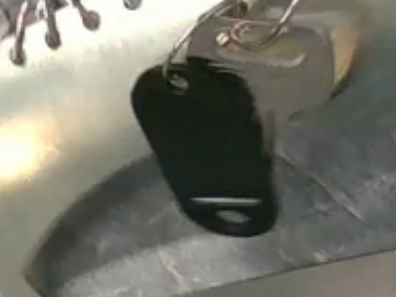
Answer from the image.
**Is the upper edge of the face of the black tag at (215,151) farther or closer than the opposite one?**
Closer

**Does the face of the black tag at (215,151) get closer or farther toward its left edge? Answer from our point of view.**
Farther

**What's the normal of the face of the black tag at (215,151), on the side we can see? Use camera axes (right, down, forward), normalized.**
(-0.12, 0.81, -0.57)

